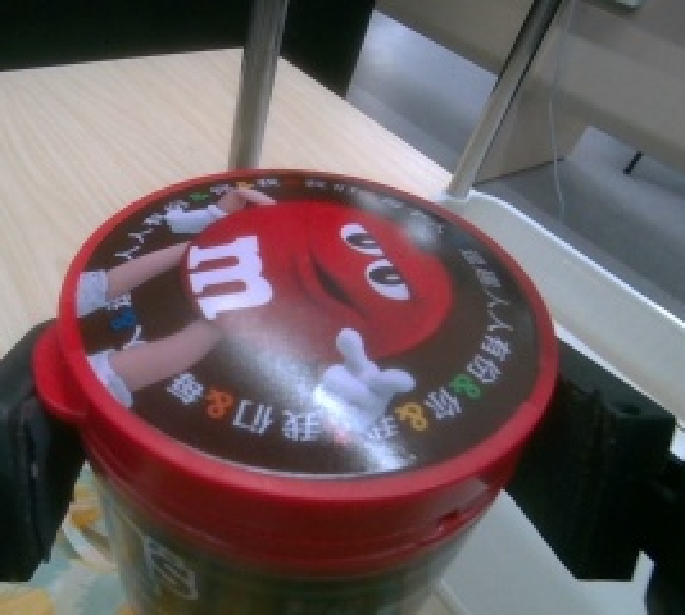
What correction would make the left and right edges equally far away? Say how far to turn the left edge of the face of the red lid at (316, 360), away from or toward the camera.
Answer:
turn it away from the camera by 12 deg
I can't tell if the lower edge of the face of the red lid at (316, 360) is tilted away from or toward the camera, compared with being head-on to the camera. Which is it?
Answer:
toward
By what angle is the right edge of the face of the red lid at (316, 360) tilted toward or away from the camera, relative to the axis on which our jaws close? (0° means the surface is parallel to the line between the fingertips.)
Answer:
away by 2 deg
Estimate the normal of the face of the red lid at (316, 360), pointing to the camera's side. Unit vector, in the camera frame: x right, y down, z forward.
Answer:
[0.19, -0.71, -0.68]
